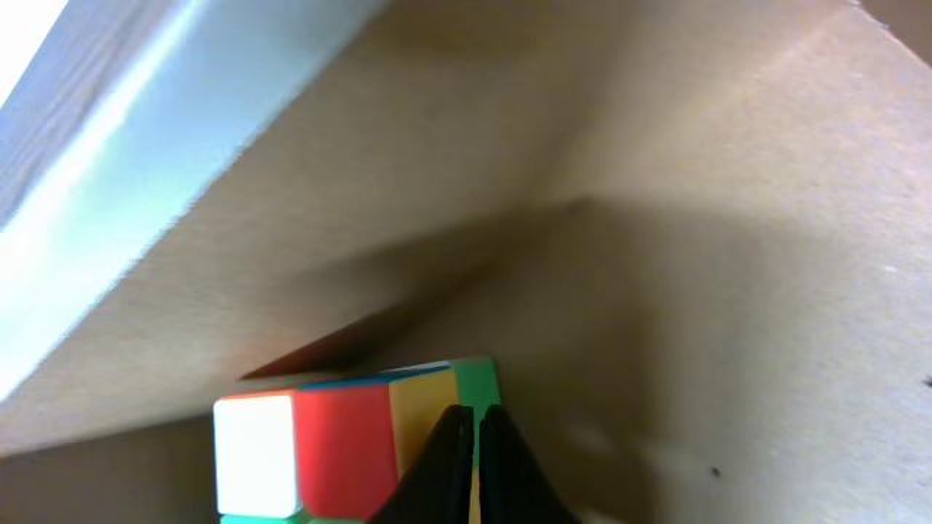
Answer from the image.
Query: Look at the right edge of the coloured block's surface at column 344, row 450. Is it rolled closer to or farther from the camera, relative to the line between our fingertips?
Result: Closer.
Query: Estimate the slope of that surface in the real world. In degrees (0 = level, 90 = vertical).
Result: 3 degrees.
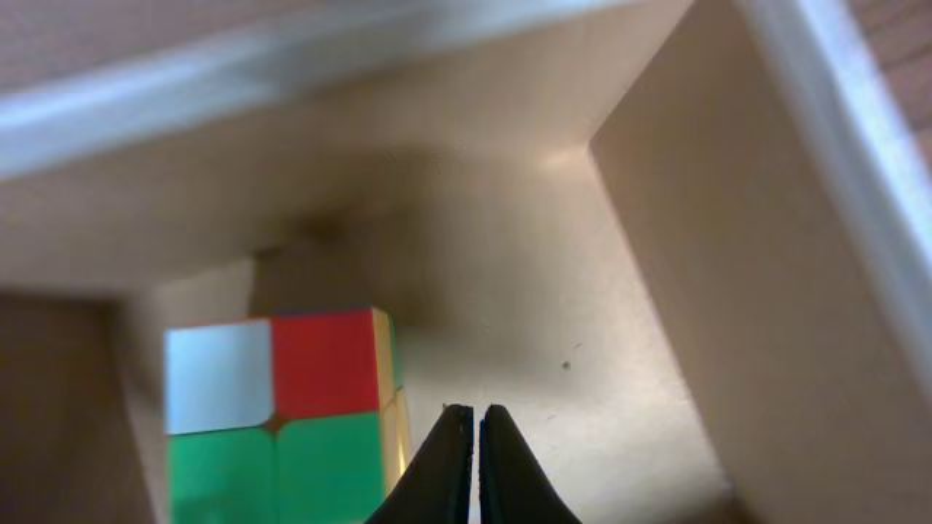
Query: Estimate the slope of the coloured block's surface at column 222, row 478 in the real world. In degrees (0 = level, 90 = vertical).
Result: 3 degrees.
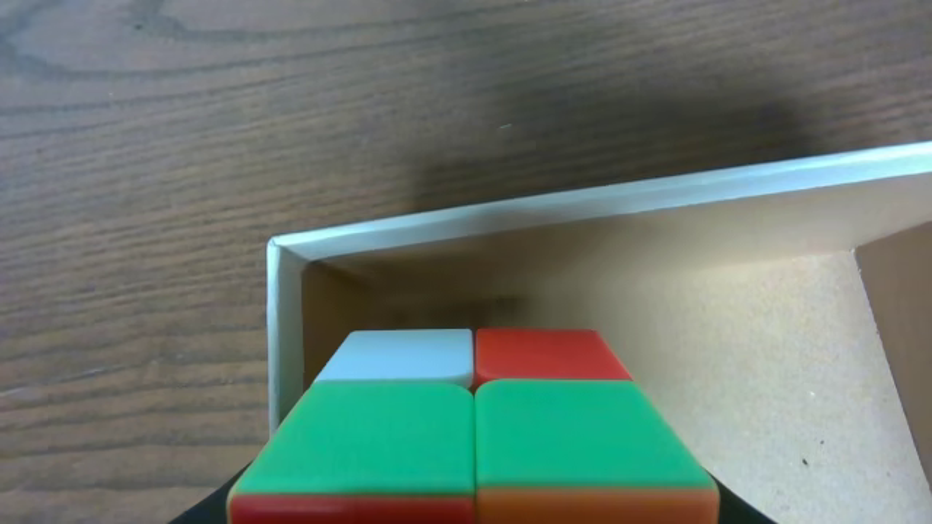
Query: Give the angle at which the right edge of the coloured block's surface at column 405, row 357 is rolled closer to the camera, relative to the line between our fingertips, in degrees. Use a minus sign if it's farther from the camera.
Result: 1
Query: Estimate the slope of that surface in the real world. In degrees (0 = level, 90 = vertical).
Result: 62 degrees.
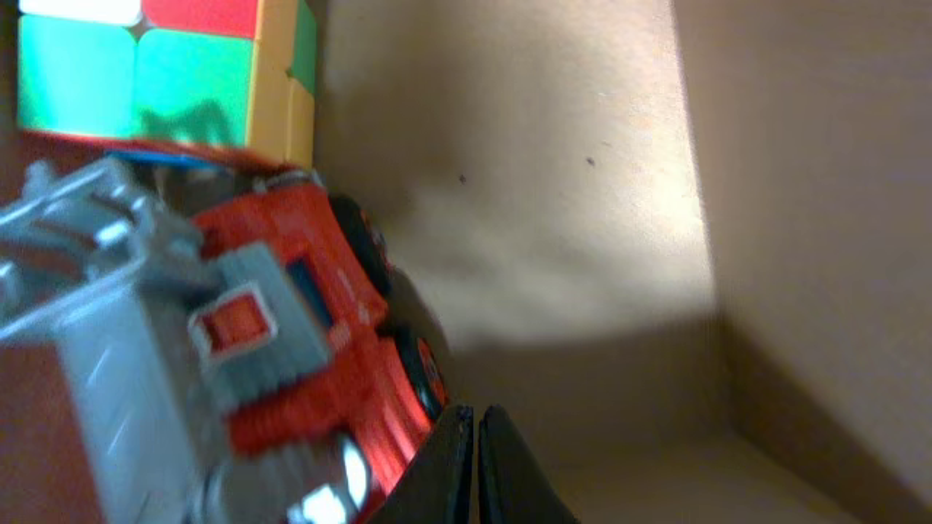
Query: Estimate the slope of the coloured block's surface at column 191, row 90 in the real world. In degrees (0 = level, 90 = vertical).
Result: 2 degrees.
